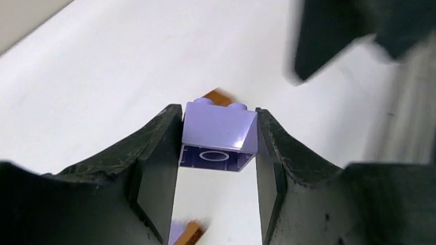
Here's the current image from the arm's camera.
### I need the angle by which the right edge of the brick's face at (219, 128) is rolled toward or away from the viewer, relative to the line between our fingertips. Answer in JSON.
{"direction": "away", "degrees": 6}

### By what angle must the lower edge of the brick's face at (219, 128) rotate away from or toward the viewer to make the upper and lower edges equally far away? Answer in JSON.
{"turn": "away", "degrees": 14}

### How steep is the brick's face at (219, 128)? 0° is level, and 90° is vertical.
20°

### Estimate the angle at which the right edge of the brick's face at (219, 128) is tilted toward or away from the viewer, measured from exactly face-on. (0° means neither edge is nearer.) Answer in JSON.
{"direction": "away", "degrees": 5}

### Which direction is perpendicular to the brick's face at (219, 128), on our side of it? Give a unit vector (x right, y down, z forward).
x=0.07, y=-0.26, z=-0.96

